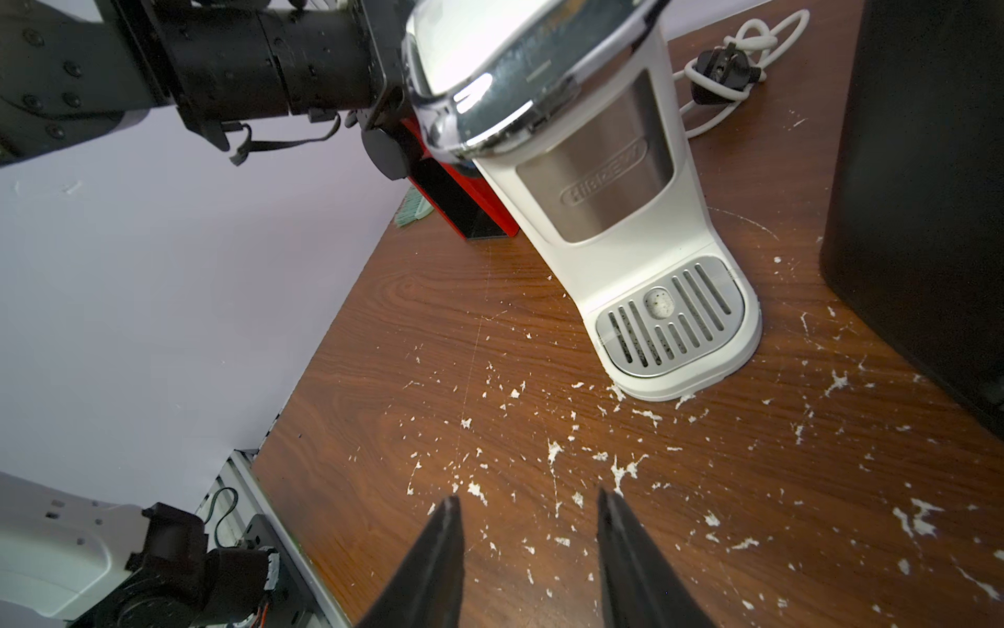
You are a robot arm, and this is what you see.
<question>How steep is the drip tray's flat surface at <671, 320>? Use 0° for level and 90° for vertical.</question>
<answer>3°</answer>
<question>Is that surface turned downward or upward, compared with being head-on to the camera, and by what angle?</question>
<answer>26° upward</answer>
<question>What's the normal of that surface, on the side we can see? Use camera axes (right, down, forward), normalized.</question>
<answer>x=-0.57, y=-0.44, z=-0.69</answer>
